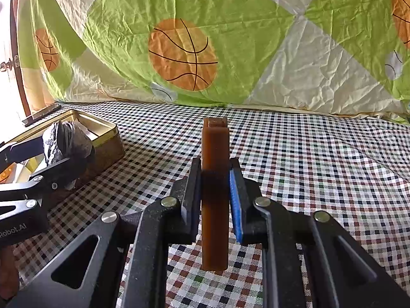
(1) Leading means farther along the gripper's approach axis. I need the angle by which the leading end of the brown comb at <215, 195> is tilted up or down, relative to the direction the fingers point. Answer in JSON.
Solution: {"direction": "up", "degrees": 59}
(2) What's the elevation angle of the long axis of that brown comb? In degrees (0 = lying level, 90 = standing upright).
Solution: 49 degrees
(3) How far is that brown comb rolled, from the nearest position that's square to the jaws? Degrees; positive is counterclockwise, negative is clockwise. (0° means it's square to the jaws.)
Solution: 0
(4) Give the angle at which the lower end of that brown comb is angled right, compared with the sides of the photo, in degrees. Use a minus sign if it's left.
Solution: -1
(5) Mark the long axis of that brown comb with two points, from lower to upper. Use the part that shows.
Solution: <214, 272> and <215, 117>
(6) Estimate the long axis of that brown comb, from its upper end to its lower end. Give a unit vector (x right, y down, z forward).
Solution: (-0.02, 1.00, -0.08)
